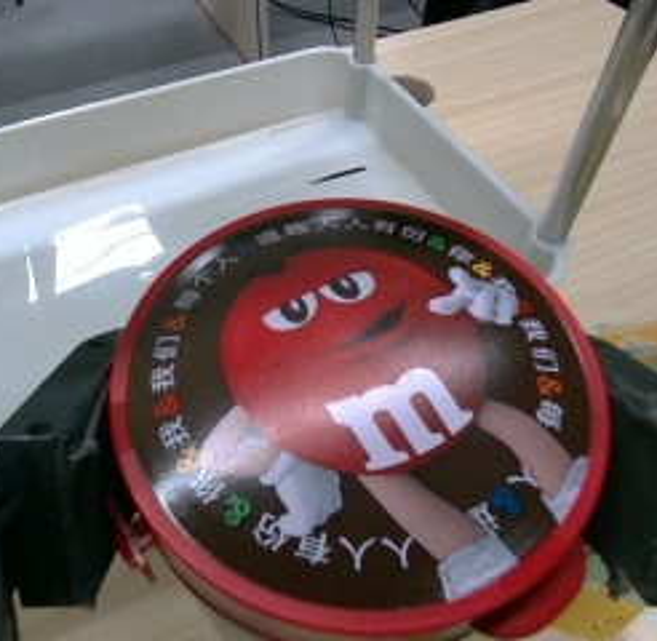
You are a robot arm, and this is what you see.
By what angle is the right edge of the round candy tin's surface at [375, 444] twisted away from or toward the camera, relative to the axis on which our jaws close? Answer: 0°
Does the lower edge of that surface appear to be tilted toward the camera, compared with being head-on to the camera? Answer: yes
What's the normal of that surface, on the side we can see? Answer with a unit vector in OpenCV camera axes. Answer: (0.05, -0.59, -0.81)
